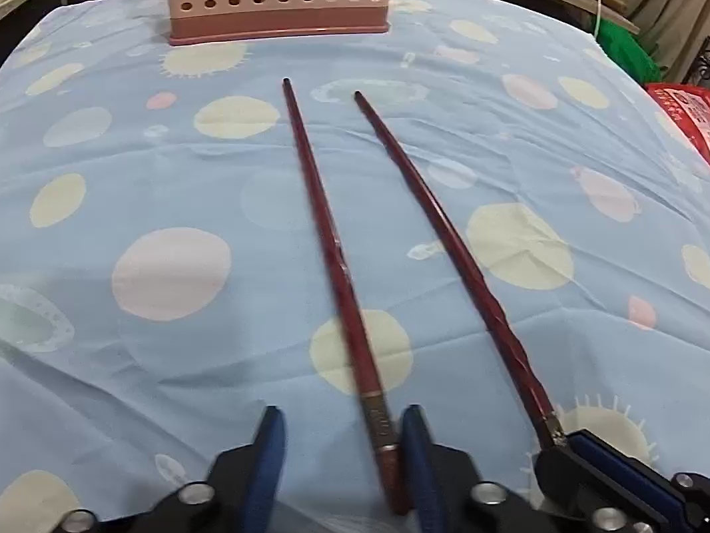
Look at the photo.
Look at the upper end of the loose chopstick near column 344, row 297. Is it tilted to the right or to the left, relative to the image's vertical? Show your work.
Ends: upper column 285, row 79; lower column 403, row 515
Result: to the left
